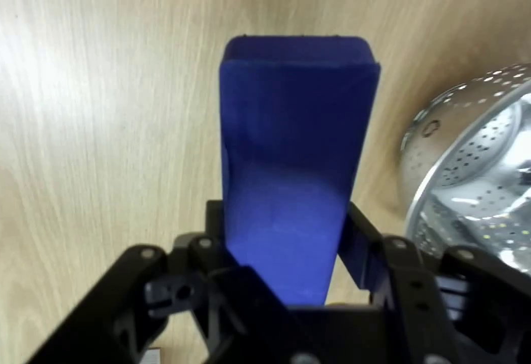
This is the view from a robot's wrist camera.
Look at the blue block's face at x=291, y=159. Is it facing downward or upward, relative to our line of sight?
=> downward
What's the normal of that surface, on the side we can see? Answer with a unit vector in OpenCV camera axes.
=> [0.02, 0.50, -0.87]
